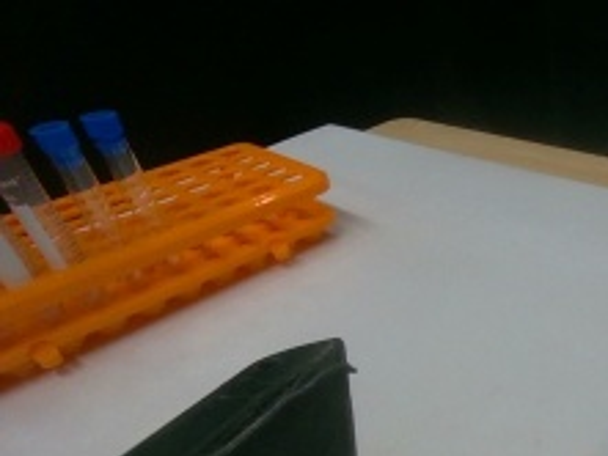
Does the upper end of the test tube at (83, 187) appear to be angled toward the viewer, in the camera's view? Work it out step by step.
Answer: Ends: upper (47, 123); lower (116, 245)
Axis, lower to upper (right, down, forward): [-0.16, -0.79, -0.59]
Result: yep
